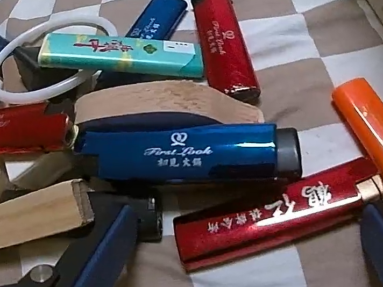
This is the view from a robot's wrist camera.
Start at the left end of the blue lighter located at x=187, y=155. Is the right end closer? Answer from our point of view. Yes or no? yes
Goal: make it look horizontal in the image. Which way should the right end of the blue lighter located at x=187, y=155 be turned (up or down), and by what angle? turn it down by 2 degrees
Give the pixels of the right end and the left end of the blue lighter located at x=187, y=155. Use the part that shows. x=301, y=149 and x=75, y=158
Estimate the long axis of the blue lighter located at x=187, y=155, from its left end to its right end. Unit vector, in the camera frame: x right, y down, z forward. [0.98, -0.05, -0.19]
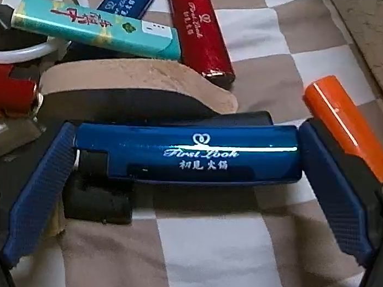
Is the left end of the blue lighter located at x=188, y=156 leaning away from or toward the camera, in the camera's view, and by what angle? away from the camera by 1 degree
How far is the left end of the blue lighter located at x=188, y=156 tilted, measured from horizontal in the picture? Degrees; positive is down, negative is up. -3
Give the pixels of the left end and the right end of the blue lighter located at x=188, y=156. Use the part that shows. x=74, y=145 and x=301, y=158
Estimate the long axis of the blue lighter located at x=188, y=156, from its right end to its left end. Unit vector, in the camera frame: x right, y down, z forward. [-1.00, -0.06, 0.01]
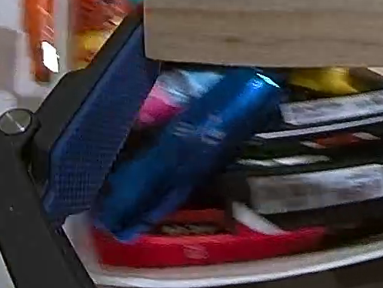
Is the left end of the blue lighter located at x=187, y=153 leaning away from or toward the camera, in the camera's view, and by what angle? toward the camera by 4 degrees
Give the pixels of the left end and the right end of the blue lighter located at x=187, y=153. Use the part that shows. x=104, y=227 and x=268, y=73
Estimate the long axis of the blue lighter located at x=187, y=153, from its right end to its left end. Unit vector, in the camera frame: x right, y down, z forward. [-0.71, 0.70, -0.09]
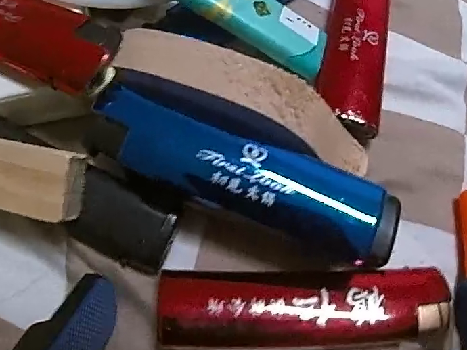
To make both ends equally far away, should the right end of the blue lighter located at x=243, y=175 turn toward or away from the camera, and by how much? turn it away from the camera by 3 degrees
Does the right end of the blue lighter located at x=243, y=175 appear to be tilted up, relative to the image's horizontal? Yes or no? no
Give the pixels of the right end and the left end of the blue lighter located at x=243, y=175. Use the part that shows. x=397, y=238 and x=92, y=110
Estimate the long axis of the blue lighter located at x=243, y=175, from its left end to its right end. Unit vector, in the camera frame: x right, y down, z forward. [0.92, 0.39, -0.07]
